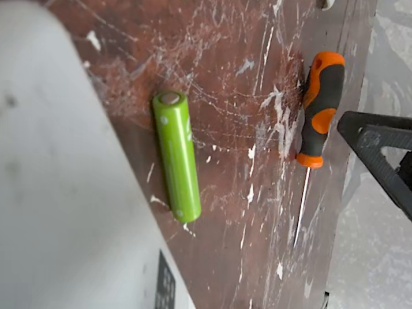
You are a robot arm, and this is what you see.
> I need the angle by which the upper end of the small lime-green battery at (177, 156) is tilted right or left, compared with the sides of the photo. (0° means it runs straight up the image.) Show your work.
Ends: upper (167, 91); lower (188, 222)
Result: left by 9 deg
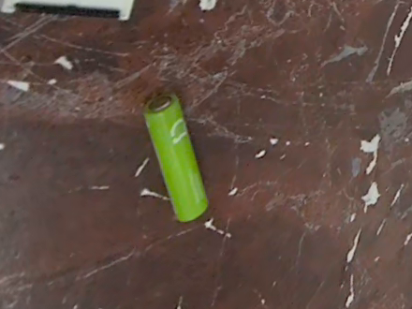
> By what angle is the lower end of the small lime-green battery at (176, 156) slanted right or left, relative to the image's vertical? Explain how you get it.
Ends: lower (195, 222); upper (157, 92)
Result: right by 16 deg
